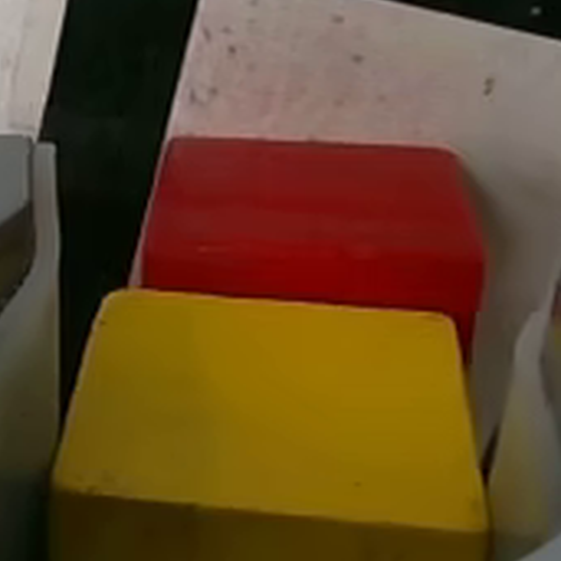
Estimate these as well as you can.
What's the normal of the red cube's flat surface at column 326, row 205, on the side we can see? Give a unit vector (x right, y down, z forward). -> [0.08, -0.90, -0.42]
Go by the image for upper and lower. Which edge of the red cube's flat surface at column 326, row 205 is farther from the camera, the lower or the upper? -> Upper
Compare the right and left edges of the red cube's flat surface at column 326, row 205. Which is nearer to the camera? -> Left
